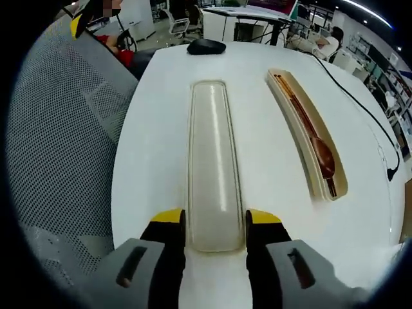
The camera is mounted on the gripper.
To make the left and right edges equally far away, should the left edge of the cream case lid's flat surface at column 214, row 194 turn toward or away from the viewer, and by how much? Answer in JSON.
{"turn": "toward", "degrees": 2}
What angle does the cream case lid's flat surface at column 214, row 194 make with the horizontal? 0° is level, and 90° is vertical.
3 deg.
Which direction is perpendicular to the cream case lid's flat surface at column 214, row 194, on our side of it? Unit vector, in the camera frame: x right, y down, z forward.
(-0.09, -0.39, -0.92)
